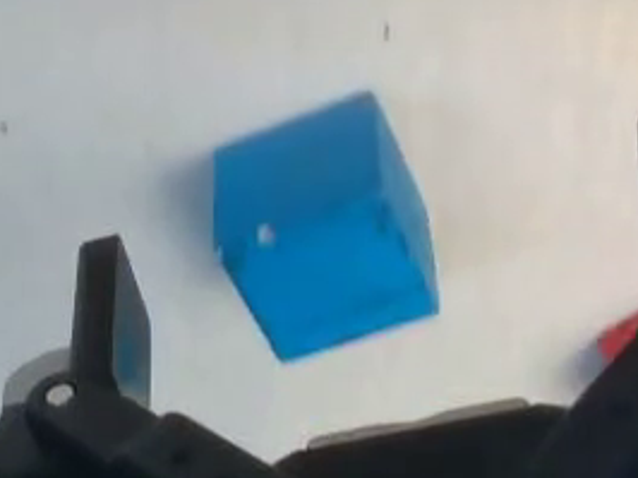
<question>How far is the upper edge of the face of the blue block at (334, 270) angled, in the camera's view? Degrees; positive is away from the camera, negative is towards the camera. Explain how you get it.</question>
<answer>Normal (right, down, forward): [0.05, 0.61, -0.79]
Result: -39</answer>
